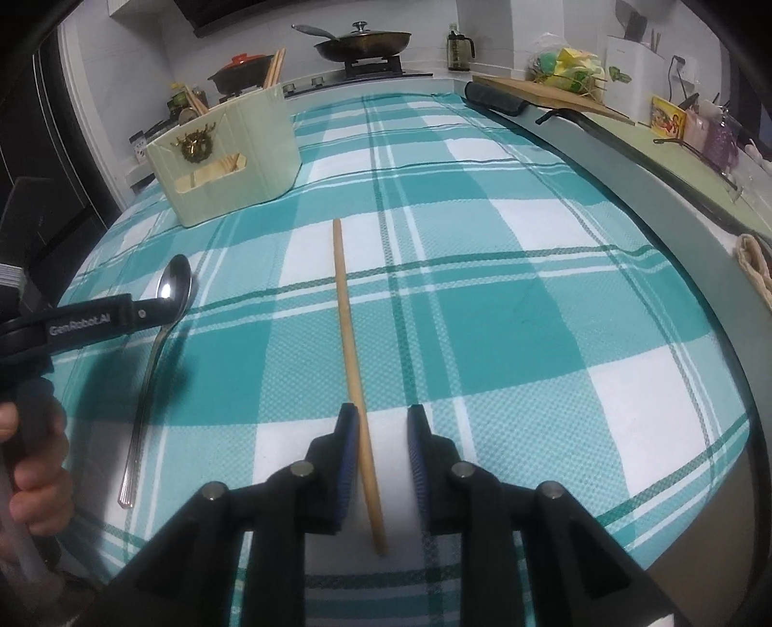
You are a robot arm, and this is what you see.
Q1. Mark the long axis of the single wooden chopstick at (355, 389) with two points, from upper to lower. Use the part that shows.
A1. (334, 219) and (383, 555)

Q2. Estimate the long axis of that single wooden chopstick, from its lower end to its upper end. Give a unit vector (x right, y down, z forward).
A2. [-0.18, -0.73, 0.66]

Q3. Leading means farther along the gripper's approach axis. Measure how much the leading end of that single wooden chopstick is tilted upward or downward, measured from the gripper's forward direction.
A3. upward by 37 deg

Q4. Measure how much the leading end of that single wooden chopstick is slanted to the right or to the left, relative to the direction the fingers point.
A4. to the left by 12 deg

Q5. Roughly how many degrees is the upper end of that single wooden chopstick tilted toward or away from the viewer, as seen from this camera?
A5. away from the viewer by 41 deg

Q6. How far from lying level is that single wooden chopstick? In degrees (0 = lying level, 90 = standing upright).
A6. 1 deg

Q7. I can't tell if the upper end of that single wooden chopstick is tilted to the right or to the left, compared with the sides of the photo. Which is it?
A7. to the left

